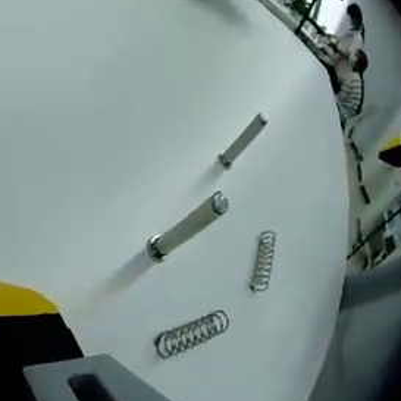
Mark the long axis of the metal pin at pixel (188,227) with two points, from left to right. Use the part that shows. (149,253) and (225,198)
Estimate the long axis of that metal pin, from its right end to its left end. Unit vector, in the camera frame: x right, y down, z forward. (-0.64, 0.48, 0.60)
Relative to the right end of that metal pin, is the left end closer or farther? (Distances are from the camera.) Farther
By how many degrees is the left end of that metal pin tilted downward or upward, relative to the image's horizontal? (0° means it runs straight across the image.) Downward by 36°
